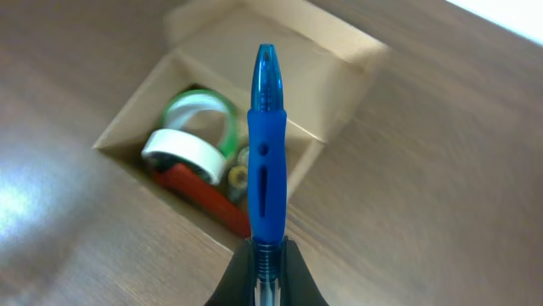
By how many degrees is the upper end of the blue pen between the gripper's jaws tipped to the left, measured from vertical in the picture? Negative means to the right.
0
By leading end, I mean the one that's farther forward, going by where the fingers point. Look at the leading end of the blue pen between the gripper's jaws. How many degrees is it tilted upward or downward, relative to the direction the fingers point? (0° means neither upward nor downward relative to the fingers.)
Up by 70°
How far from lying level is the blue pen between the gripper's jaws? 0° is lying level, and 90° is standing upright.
18°
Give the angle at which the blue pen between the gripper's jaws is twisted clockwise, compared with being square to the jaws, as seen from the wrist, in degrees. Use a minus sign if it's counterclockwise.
-1
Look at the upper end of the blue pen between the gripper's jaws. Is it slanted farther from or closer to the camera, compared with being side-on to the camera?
Closer
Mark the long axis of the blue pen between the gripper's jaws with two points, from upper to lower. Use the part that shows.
(266,44) and (268,305)
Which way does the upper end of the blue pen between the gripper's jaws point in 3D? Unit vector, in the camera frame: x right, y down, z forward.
[-0.01, -1.00, -0.08]
